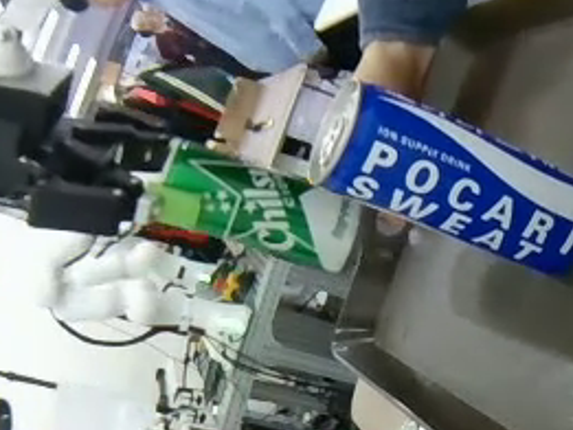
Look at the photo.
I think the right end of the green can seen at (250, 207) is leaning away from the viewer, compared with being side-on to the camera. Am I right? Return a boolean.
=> True
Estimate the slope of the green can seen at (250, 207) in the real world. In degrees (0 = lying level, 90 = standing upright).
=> 89 degrees
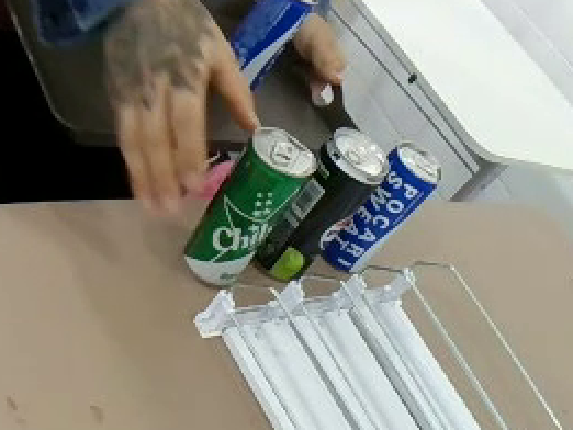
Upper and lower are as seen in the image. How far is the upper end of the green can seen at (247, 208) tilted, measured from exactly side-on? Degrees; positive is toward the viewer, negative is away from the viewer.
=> 35
